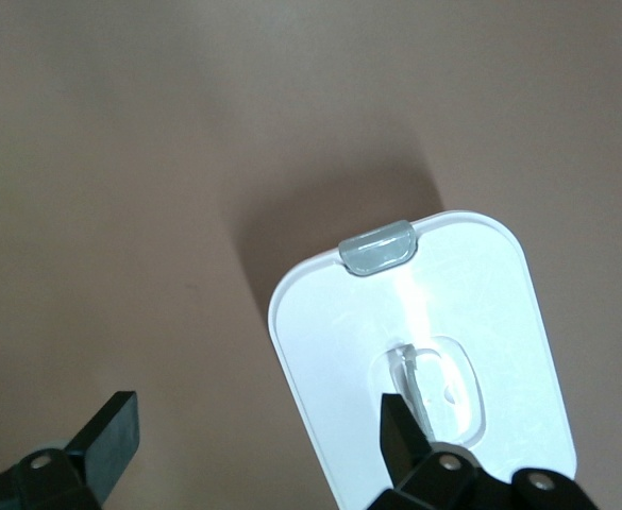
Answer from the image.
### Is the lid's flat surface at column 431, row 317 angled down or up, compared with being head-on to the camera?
Down.

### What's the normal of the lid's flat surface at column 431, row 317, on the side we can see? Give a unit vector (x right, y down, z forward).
(0.03, 0.22, -0.98)

